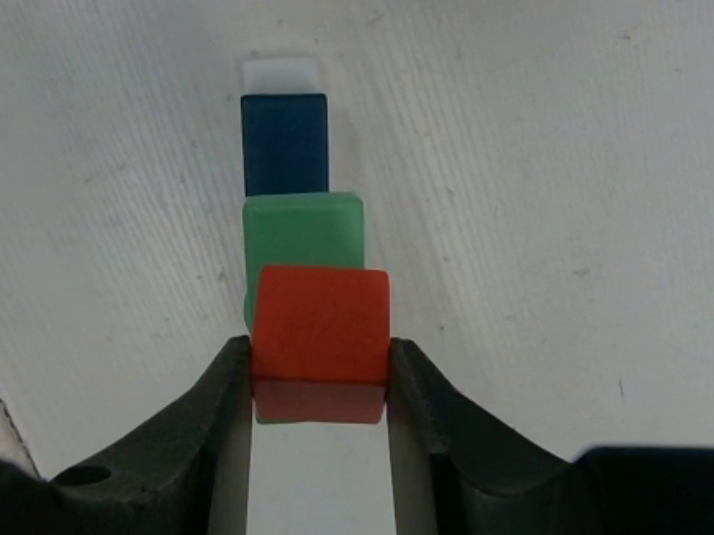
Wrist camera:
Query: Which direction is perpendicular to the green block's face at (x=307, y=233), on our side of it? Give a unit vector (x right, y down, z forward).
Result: x=0.14, y=0.22, z=-0.97
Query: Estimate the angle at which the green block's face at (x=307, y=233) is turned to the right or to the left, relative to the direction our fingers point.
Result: 8 deg right
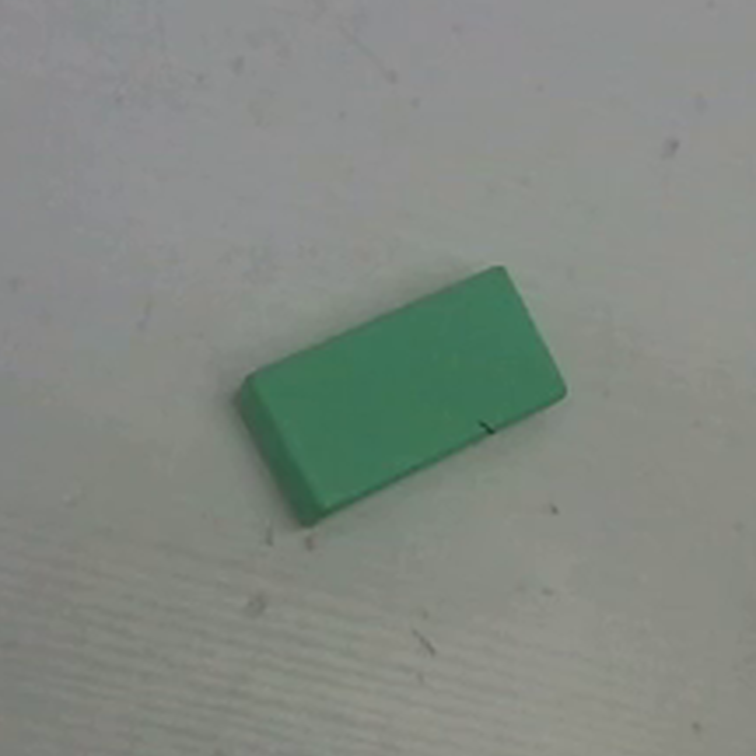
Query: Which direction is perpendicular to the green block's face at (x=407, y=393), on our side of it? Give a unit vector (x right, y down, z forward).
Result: x=0.28, y=-0.27, z=-0.92
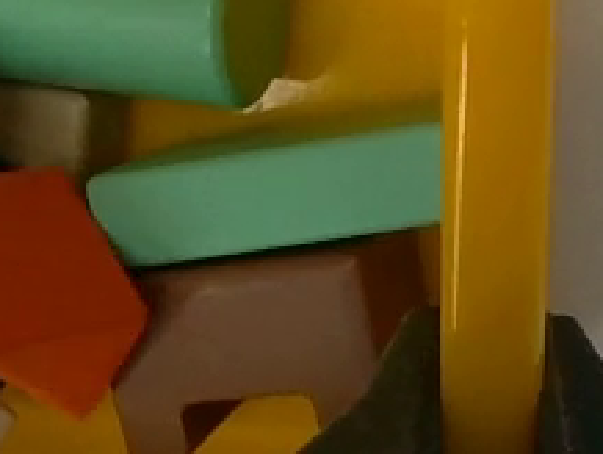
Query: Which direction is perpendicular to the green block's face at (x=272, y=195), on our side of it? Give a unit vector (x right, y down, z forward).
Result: x=-0.26, y=0.31, z=-0.92
